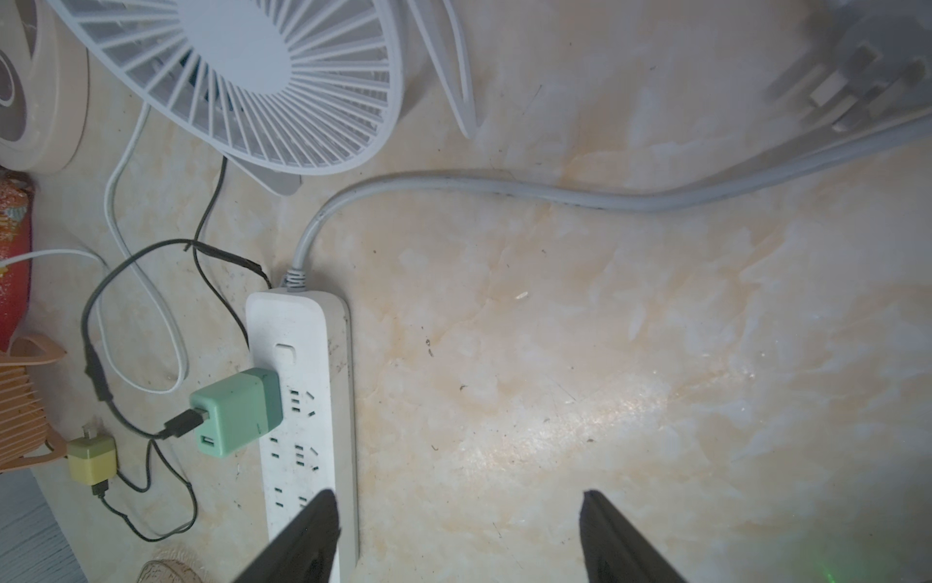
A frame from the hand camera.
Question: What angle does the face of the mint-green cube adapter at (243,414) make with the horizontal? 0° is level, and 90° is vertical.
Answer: 78 degrees

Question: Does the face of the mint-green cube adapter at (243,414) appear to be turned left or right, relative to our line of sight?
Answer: right

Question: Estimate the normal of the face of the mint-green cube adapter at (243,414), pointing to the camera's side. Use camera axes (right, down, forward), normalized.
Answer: x=0.85, y=-0.02, z=-0.52

